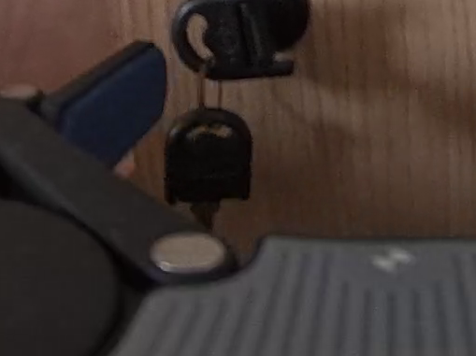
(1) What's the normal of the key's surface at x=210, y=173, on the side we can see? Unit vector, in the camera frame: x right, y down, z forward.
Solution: [0.00, 0.47, -0.88]
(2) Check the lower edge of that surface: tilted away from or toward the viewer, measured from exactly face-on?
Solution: Away
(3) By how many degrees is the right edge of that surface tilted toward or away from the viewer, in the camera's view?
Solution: Toward by 2 deg
